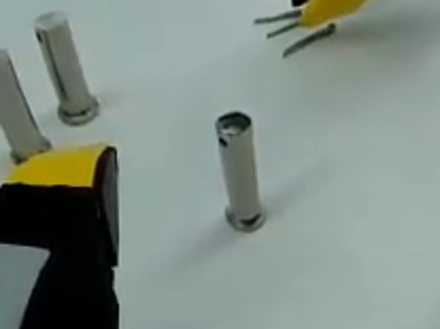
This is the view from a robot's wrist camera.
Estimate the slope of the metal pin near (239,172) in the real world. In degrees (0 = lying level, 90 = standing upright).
89 degrees
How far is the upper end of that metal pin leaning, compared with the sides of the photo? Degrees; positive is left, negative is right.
7
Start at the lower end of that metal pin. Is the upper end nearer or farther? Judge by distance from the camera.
nearer
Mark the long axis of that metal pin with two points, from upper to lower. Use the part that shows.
(232,113) and (247,230)
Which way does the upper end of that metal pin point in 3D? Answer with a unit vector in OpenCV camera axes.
[-0.09, -0.65, -0.76]
